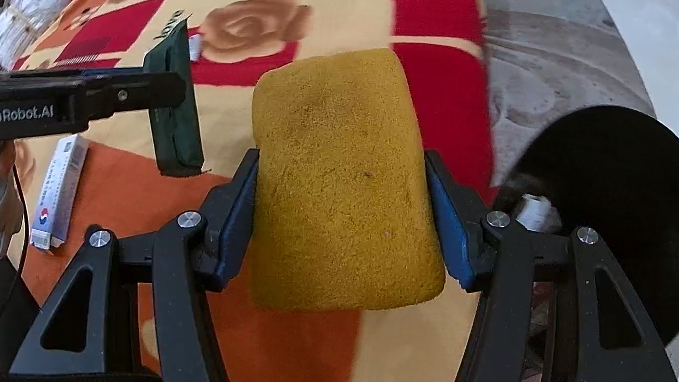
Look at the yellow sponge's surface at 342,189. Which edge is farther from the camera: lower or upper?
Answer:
Upper
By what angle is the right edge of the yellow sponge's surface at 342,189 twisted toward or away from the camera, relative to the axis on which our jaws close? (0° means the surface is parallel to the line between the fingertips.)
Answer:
Toward by 11 degrees
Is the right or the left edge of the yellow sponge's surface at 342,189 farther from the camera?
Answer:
Left
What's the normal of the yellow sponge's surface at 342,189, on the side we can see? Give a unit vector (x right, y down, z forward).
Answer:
[-0.18, -0.24, -0.95]
